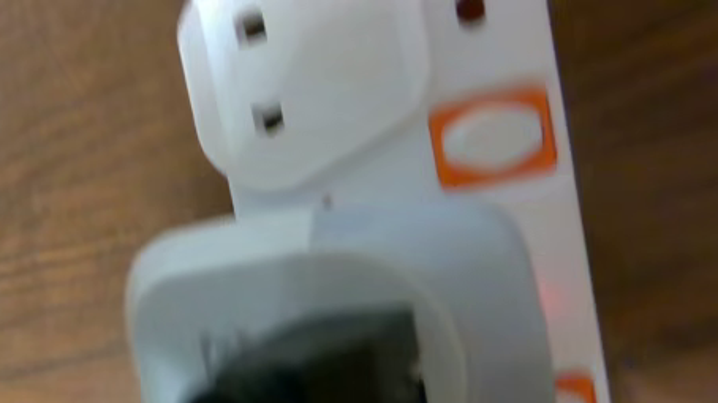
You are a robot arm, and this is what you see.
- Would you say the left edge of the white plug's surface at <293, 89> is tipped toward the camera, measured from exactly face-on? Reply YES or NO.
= NO
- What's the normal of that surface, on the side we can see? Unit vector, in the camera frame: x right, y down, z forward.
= [-0.14, -0.04, -0.99]
